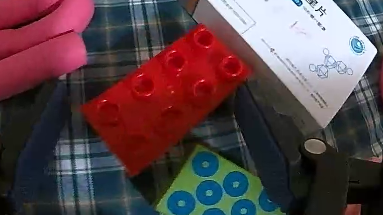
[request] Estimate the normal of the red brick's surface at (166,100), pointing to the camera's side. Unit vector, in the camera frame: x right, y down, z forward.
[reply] (0.23, -0.21, -0.95)
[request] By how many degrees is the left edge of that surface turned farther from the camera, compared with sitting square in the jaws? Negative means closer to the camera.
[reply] -5
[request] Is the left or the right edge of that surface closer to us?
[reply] the left edge
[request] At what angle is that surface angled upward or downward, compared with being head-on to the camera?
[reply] upward by 14 degrees
